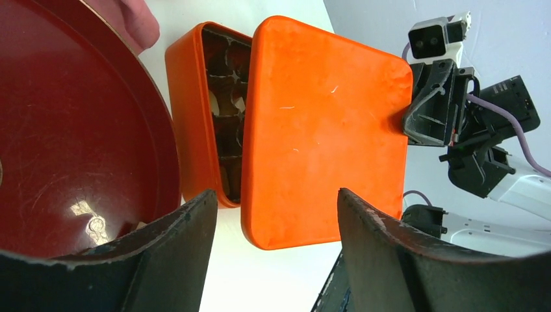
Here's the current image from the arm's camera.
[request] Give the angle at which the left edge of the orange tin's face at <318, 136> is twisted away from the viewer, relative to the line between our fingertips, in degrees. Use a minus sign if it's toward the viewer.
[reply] -30
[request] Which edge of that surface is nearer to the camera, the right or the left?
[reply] the left edge
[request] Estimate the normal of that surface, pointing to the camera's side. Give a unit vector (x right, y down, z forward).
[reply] x=0.49, y=0.04, z=-0.87
